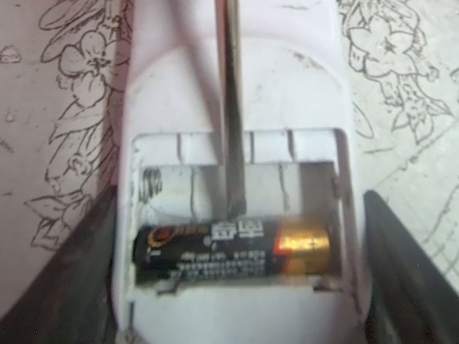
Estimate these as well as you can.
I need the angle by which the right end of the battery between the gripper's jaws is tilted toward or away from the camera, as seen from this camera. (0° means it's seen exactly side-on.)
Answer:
4° away
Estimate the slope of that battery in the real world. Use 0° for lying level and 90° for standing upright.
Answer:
5°
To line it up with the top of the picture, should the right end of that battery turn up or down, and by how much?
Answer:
turn it 3° down
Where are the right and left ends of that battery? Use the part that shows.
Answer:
(331,246) and (133,256)
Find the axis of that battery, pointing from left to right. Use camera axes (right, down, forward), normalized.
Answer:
[1.00, -0.02, 0.07]
